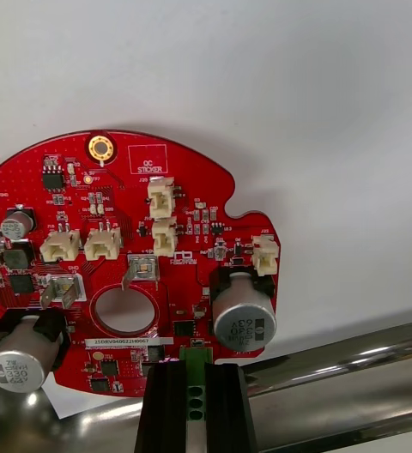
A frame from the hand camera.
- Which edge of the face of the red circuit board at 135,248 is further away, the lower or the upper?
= lower
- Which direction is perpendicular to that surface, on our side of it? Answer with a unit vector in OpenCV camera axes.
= x=0.09, y=0.45, z=-0.89
